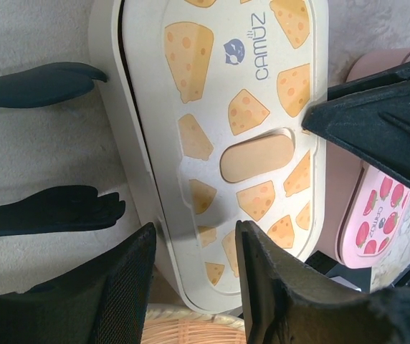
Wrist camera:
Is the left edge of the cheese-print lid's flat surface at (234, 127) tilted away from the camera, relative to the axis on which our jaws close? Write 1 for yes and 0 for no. 0
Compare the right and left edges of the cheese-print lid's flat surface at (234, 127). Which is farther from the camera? Right
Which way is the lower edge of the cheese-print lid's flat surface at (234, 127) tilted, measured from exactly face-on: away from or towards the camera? Away
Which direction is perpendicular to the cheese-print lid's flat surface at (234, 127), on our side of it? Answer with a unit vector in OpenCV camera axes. [0.49, 0.29, -0.82]
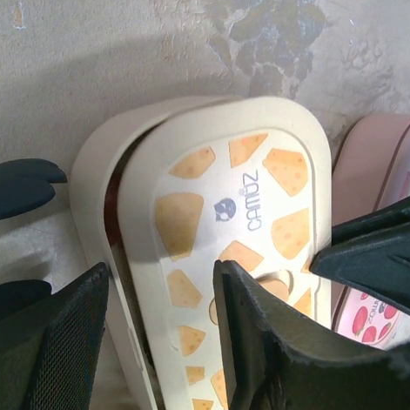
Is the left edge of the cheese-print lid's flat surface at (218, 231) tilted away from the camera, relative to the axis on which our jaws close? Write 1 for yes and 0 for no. 0
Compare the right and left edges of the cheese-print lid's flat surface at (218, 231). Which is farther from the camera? Right
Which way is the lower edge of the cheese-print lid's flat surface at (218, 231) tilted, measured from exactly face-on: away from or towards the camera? Away
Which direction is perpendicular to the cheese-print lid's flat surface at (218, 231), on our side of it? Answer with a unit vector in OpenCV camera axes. [0.44, 0.31, -0.84]
